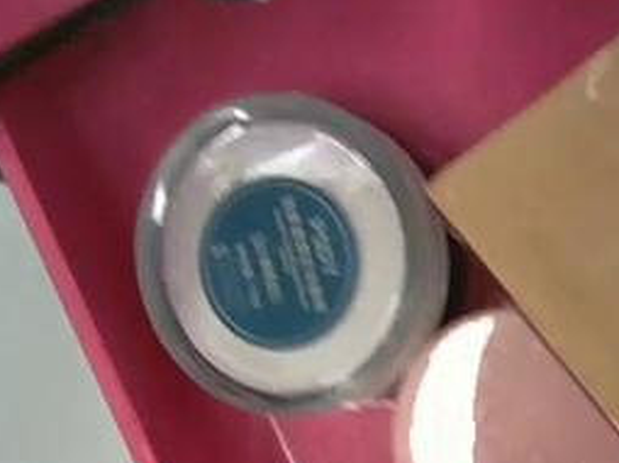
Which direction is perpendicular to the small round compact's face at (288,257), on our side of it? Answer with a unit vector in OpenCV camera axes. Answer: [-0.47, -0.13, -0.87]
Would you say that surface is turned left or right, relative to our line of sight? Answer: left
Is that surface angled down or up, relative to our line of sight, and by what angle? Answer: 7 degrees up
